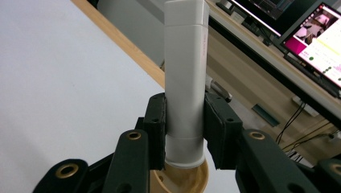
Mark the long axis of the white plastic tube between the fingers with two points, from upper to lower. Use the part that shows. (184, 0) and (183, 167)
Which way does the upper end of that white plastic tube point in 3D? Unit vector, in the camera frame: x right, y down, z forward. x=-0.01, y=-0.97, z=-0.25
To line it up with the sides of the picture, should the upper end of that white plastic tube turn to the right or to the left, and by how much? 0 degrees.
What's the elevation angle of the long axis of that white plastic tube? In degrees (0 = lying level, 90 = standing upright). 51 degrees.
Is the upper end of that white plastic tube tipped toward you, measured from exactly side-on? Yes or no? Yes.
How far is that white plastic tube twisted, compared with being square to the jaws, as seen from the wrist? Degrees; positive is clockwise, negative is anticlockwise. -1
